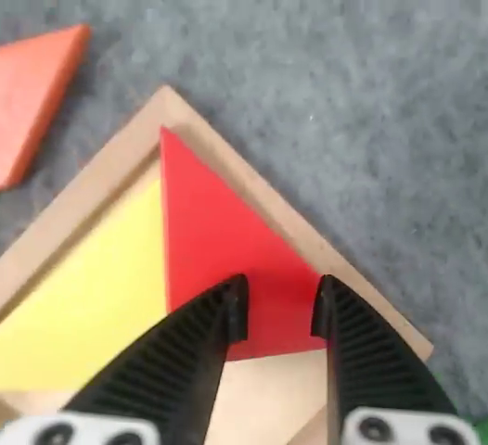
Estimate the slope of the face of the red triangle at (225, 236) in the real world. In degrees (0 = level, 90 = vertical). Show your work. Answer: Normal (right, down, forward): (0.10, 0.22, -0.97)
Up: (0.07, 0.17, -0.98)
Result: 3°
